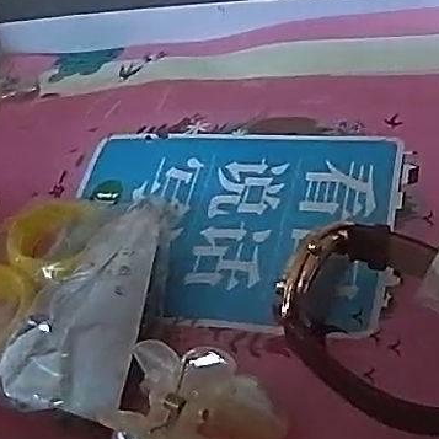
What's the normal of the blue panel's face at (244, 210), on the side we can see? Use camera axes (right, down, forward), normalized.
x=-0.26, y=-0.64, z=-0.72
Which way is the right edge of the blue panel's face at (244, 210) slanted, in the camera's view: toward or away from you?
Toward.
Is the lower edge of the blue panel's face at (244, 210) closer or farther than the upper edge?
Closer.
